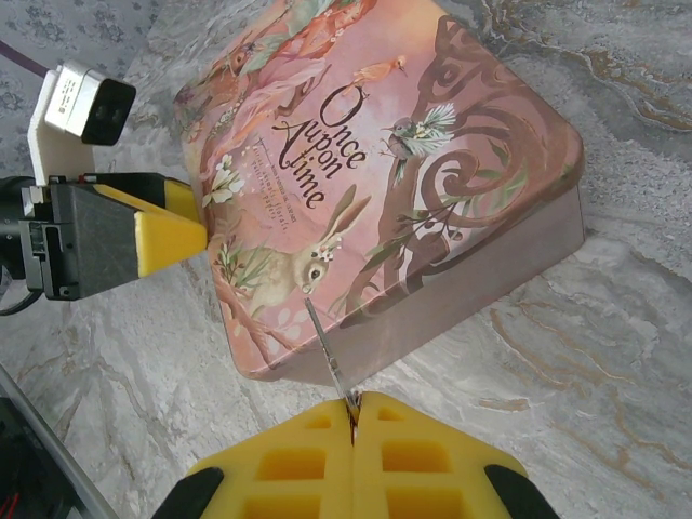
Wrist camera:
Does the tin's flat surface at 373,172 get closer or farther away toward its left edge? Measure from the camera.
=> Farther away.
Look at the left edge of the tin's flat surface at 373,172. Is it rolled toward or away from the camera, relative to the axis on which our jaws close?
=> Away from the camera.
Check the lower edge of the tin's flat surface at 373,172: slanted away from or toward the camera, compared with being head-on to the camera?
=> Toward the camera.
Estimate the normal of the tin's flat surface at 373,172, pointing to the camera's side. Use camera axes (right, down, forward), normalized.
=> [-0.50, -0.33, -0.80]
